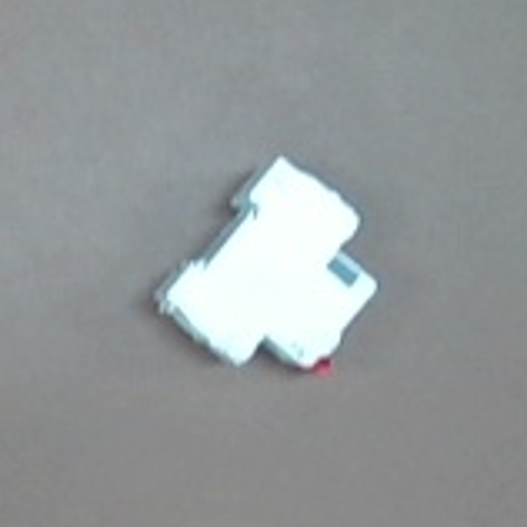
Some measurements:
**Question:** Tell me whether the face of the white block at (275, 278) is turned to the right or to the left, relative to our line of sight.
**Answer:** to the right

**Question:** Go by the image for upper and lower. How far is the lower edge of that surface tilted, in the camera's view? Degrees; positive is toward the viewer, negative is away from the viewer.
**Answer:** 0

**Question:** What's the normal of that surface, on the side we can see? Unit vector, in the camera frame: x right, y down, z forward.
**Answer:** (0.25, -0.01, -0.97)

